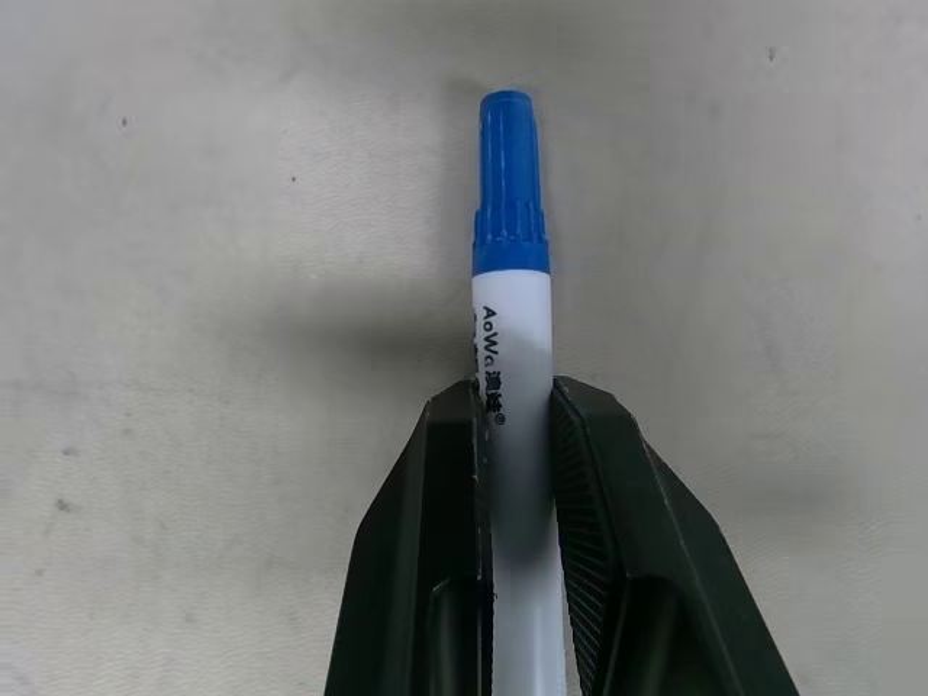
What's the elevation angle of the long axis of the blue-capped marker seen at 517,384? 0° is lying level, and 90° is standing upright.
3°
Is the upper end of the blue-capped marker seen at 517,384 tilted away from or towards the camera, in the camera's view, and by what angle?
away by 4°
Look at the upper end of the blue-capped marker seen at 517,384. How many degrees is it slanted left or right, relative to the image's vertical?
left by 2°
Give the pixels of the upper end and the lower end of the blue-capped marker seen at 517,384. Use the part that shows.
504,91 and 530,695
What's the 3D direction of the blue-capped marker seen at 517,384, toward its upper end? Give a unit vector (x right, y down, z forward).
x=-0.03, y=-0.99, z=0.12
